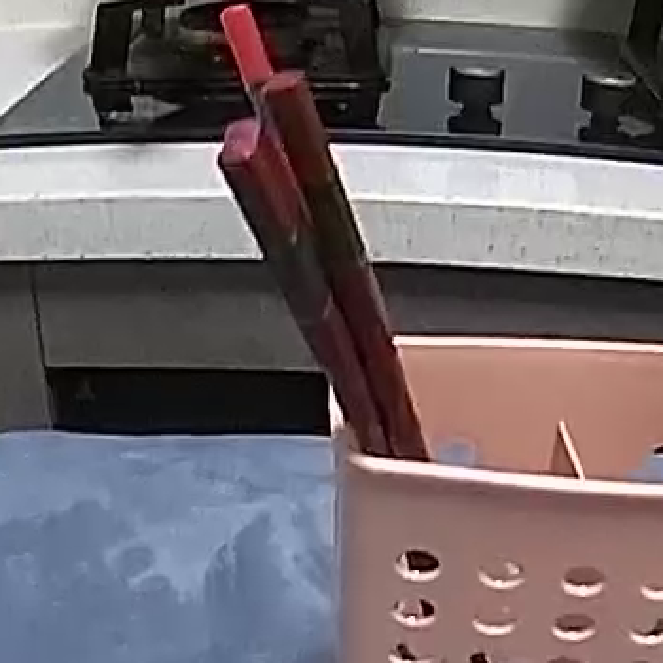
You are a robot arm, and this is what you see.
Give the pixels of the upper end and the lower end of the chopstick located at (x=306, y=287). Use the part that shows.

(x=230, y=122) and (x=378, y=454)

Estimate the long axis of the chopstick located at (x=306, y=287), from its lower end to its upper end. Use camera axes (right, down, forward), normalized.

[-0.30, -0.72, -0.63]

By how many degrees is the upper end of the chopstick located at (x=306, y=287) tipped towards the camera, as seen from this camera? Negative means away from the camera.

37

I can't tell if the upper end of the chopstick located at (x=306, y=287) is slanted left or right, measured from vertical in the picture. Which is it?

Left

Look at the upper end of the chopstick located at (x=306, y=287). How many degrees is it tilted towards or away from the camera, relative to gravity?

14 degrees towards

